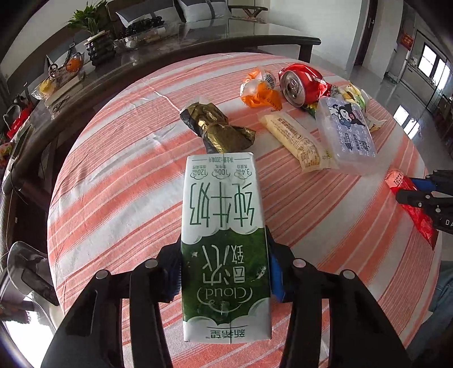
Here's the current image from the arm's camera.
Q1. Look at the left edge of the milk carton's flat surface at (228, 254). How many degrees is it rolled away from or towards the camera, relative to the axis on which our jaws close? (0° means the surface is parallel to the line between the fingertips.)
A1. 1° away

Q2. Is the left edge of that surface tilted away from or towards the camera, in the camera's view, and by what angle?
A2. 0°

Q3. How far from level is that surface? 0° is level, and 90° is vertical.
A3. 1°

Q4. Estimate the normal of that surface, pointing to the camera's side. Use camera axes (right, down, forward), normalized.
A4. [-0.01, -0.50, -0.87]

